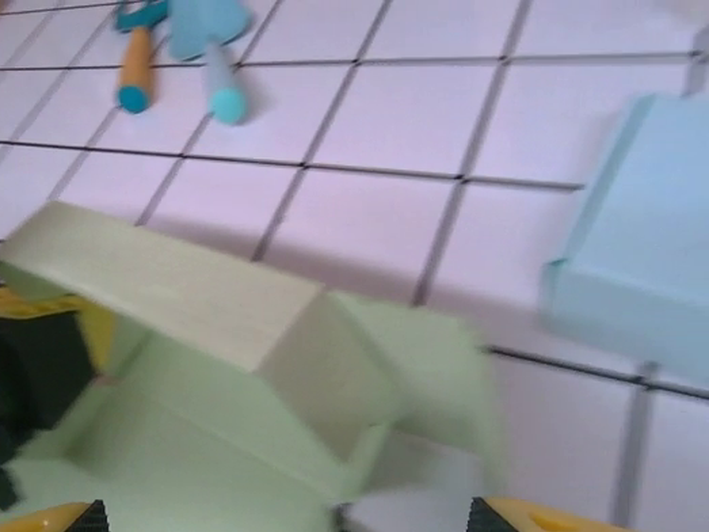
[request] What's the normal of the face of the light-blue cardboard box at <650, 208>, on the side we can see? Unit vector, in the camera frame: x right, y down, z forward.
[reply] (-0.21, -0.59, -0.78)
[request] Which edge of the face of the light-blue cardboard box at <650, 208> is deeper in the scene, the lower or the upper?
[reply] upper
